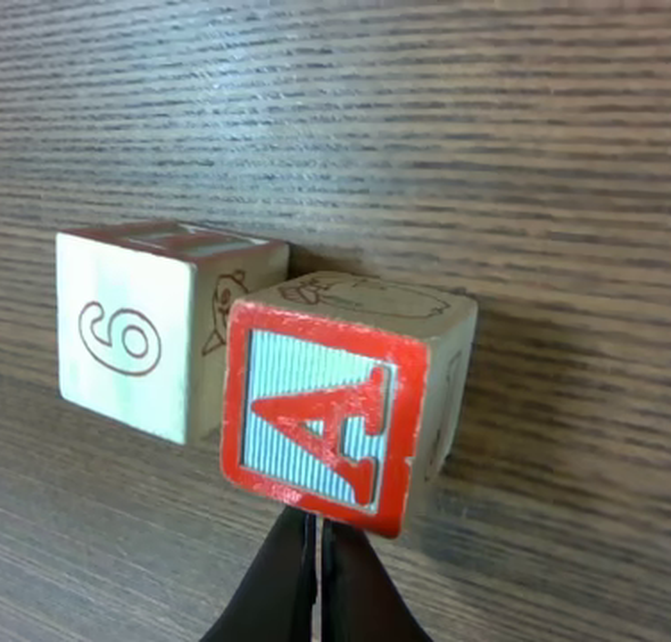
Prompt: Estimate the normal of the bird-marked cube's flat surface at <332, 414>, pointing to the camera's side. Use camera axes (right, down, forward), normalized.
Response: [-0.33, 0.19, -0.92]

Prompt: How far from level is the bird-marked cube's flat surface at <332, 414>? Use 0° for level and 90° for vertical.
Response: 5°

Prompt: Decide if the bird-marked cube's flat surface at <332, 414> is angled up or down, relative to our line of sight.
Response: Down

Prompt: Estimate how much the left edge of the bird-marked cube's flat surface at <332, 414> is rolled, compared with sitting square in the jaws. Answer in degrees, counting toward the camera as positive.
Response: -21

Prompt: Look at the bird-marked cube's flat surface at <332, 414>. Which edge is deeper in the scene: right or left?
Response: Left

